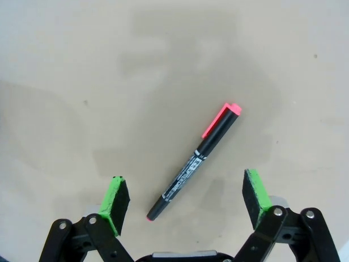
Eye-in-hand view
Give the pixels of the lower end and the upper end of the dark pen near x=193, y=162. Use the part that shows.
x=149, y=220 and x=235, y=103

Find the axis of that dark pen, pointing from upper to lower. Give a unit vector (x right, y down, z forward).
[-0.53, 0.80, 0.27]

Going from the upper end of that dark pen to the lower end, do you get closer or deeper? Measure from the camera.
deeper

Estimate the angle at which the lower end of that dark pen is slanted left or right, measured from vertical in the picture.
36° left

